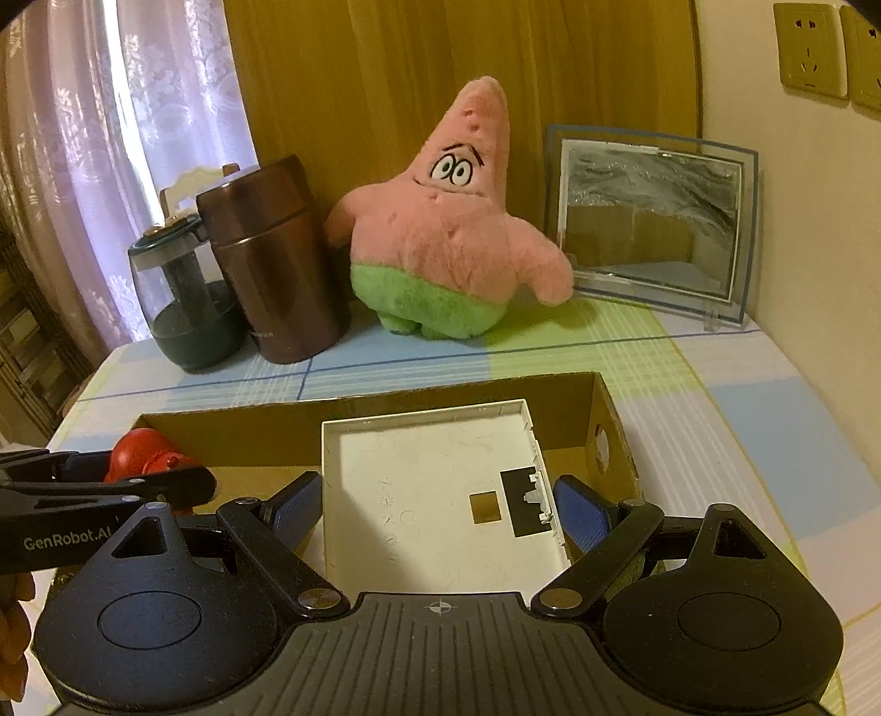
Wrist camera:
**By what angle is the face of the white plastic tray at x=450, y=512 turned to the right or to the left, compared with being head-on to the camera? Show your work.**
Normal (right, down, forward): x=0.02, y=-0.61, z=-0.79
Result: 3° right

